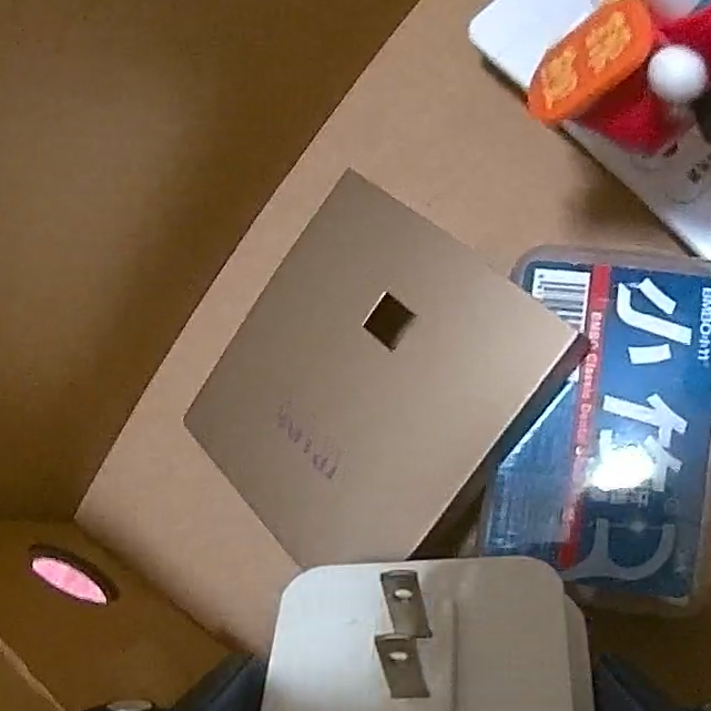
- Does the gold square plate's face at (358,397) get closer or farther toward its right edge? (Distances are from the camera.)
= Closer
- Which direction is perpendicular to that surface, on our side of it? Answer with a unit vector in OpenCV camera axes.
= x=-0.51, y=-0.22, z=-0.83
